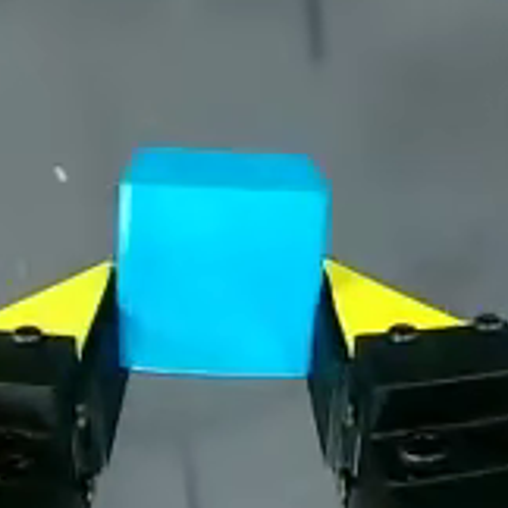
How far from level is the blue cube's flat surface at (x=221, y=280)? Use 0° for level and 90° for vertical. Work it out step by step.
Normal (right, down, forward): (0.05, 0.30, -0.95)
Up: (0.11, 0.29, -0.95)
Result: 4 degrees.
